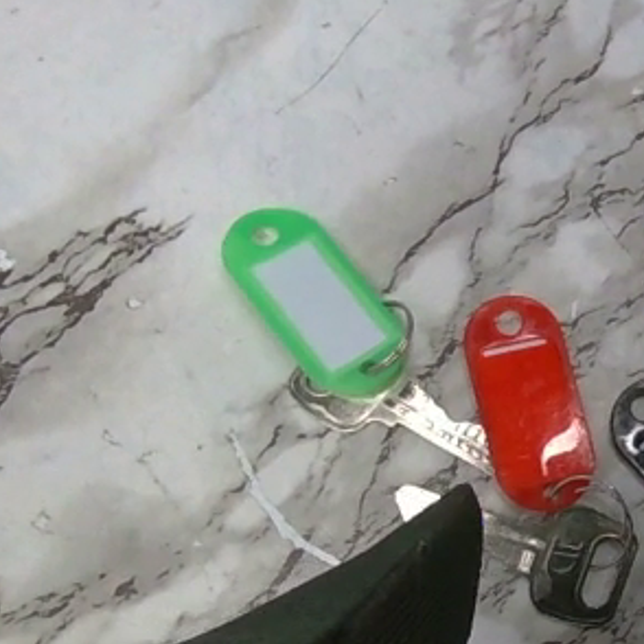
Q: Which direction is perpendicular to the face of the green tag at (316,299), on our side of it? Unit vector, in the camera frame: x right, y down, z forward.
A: x=-0.07, y=-0.46, z=-0.89
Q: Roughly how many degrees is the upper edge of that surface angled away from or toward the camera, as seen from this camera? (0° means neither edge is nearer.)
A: 29° away.
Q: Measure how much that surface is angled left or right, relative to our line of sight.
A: 5° left.
